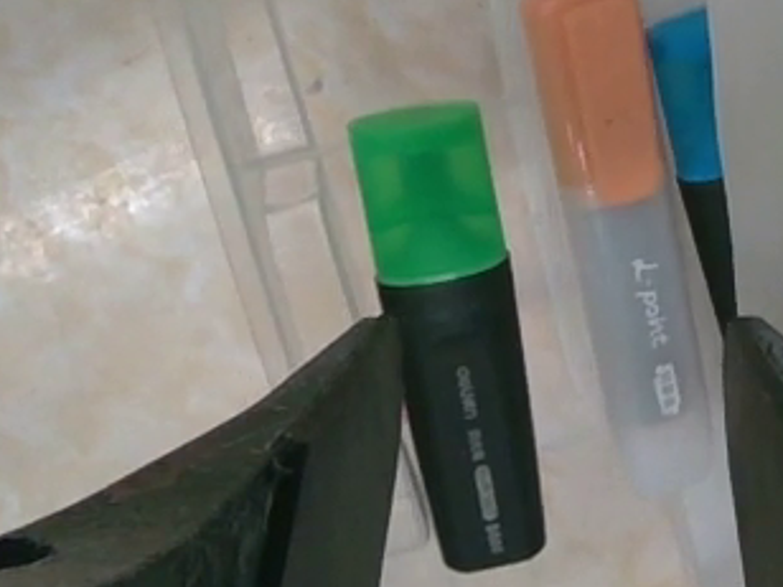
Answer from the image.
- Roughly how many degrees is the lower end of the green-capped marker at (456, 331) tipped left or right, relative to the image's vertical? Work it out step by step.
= Ends: lower (496, 567); upper (418, 105)
Result: 10 degrees right.
